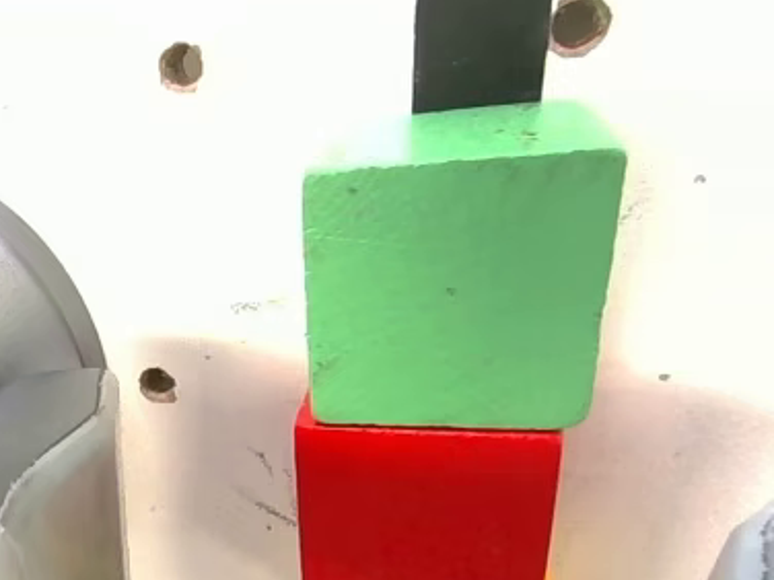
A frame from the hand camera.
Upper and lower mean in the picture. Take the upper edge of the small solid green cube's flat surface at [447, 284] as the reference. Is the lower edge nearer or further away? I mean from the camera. further away
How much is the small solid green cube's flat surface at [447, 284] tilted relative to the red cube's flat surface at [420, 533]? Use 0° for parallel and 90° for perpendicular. 3°
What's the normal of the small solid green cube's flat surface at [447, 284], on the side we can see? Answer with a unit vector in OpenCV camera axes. [-0.01, 0.32, -0.95]
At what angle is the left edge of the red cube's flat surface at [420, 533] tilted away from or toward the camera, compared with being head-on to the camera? 3° away
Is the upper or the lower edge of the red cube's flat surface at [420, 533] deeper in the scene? lower
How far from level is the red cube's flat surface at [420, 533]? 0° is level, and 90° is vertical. 0°
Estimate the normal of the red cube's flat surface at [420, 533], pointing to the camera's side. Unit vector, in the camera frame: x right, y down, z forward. [-0.05, 0.34, -0.94]
